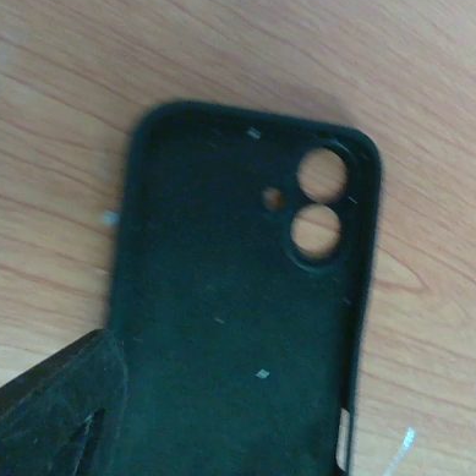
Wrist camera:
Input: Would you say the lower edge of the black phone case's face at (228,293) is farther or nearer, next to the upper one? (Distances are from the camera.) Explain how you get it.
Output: Normal (right, down, forward): x=0.25, y=0.14, z=-0.96
Result: Farther
